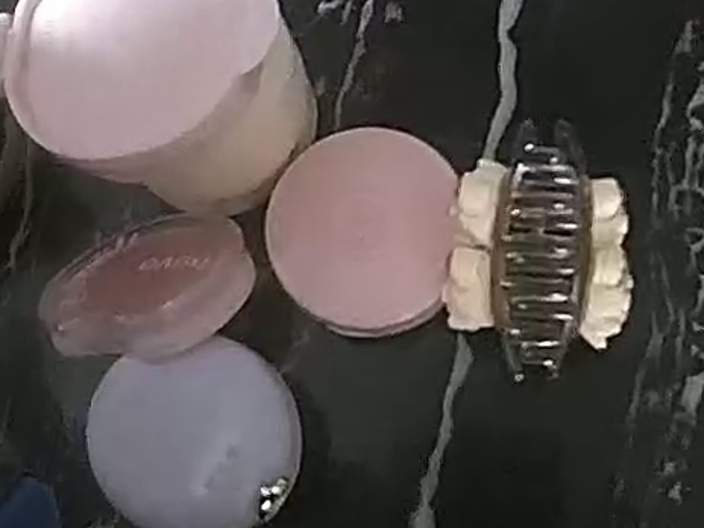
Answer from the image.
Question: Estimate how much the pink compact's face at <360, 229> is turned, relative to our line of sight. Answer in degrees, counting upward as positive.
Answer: 14

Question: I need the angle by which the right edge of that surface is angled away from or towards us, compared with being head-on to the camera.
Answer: 5 degrees towards.

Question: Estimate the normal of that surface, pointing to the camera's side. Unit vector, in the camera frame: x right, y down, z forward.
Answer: (-0.10, -0.20, -0.97)

